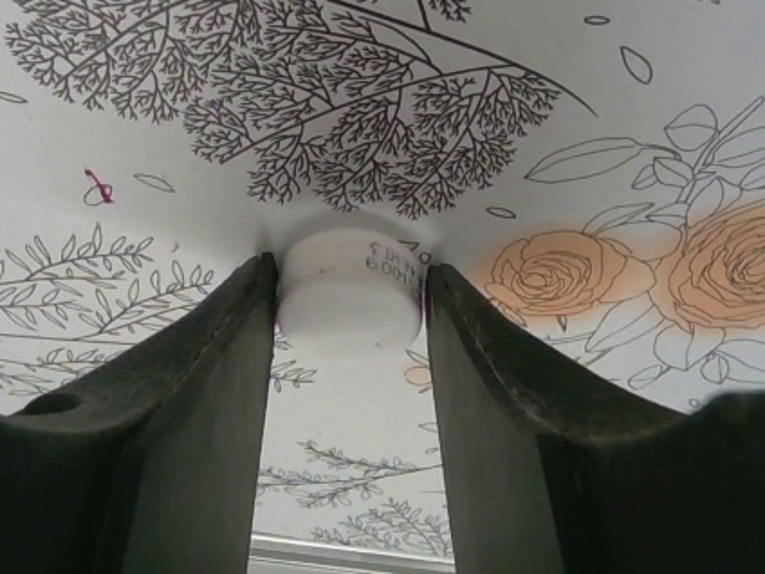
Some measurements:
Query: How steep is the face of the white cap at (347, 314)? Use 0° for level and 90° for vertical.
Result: 2°
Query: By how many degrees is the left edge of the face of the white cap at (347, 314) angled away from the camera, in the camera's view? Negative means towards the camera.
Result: 4
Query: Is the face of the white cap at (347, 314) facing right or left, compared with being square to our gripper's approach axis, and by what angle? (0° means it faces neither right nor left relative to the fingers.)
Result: 2° left
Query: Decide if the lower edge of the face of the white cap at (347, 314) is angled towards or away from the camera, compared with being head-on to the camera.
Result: away
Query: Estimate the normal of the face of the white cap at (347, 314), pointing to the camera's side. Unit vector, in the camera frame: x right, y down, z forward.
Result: x=-0.01, y=0.72, z=-0.69
